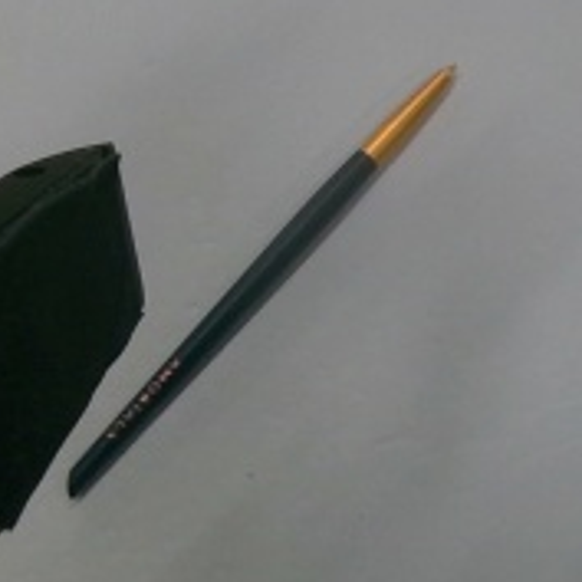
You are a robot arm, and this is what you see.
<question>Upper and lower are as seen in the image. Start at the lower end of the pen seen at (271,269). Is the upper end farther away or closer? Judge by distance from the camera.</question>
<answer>Farther away</answer>
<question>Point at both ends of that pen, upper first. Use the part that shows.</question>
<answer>(453,68) and (68,493)</answer>
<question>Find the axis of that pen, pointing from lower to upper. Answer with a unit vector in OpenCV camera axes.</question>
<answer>x=0.65, y=-0.75, z=0.13</answer>
